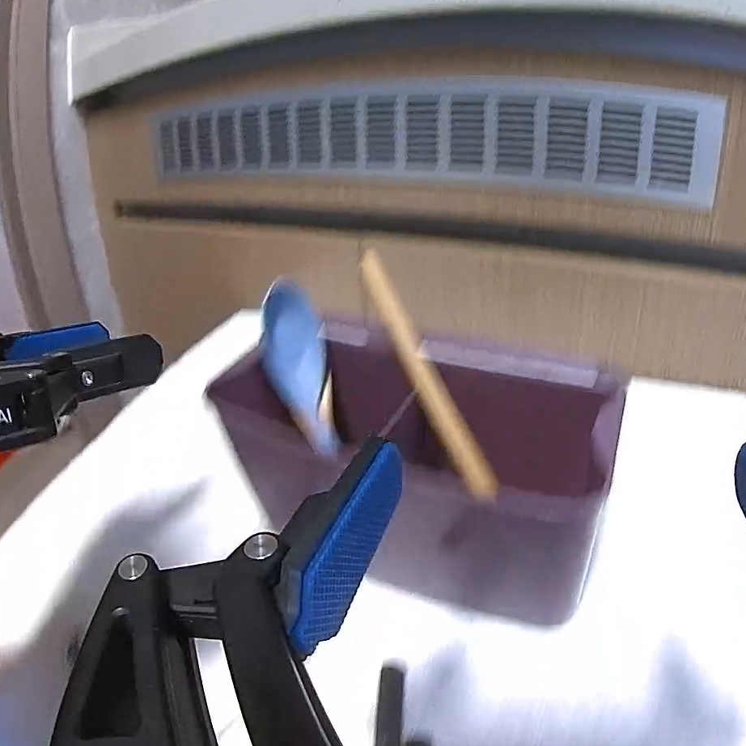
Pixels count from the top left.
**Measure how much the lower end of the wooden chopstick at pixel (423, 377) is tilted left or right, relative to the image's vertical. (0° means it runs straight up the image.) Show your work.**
Ends: lower (490, 501); upper (363, 251)
Result: right by 27 degrees

